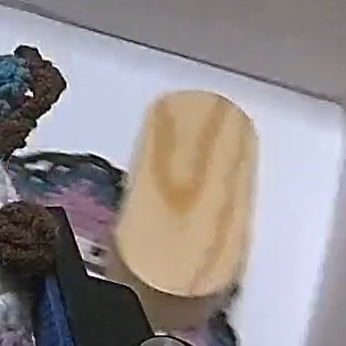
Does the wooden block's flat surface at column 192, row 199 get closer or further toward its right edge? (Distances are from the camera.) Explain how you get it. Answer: Normal (right, down, forward): (0.19, -0.62, -0.77)
Result: further
